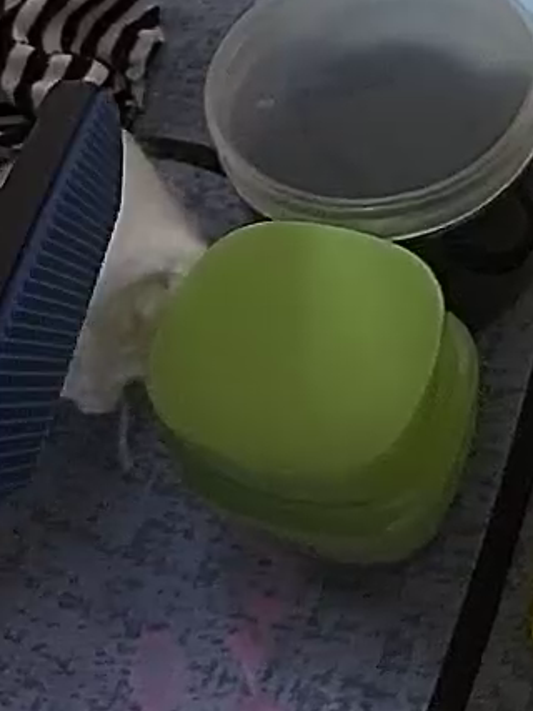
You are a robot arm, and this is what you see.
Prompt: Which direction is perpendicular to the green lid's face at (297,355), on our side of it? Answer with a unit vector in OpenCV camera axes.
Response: x=-0.22, y=-0.44, z=-0.87

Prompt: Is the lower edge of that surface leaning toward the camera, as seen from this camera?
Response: Yep

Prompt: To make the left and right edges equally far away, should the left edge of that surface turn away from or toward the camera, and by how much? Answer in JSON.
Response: {"turn": "toward", "degrees": 13}

